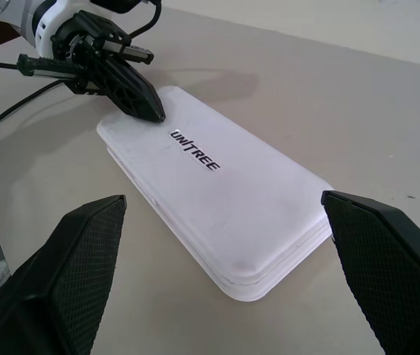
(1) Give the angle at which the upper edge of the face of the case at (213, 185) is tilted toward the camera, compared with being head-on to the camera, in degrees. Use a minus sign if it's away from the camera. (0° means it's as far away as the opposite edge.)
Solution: -42
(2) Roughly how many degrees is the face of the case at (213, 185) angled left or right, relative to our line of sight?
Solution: 11° left
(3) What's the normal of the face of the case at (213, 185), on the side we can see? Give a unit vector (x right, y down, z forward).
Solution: x=-0.16, y=-0.68, z=-0.72
